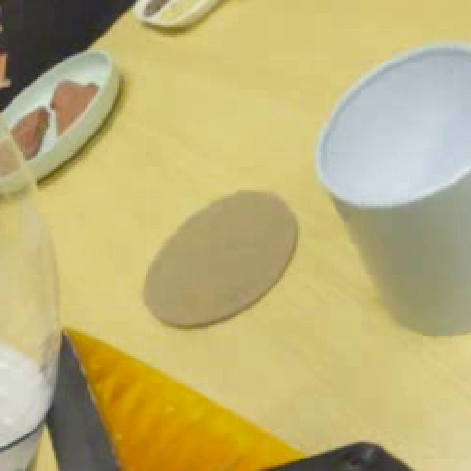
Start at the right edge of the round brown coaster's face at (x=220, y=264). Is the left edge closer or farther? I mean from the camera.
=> Farther
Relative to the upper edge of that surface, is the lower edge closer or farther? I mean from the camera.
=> Closer
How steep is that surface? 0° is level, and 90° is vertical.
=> 1 degree
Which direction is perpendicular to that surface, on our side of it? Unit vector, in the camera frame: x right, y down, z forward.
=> [-0.50, -0.63, -0.60]
